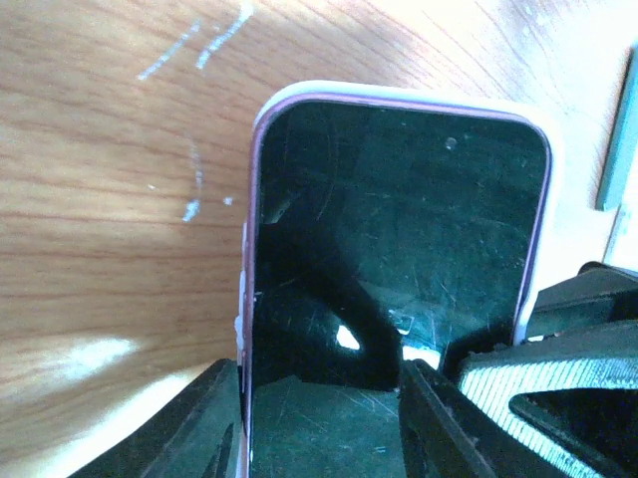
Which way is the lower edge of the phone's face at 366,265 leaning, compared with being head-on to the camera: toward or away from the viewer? Away from the viewer.
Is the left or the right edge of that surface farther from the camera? The right edge.
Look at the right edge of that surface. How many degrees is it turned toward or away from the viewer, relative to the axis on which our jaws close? Away from the viewer by 8°.
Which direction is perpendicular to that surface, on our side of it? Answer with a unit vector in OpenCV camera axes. x=0.13, y=0.21, z=-0.97
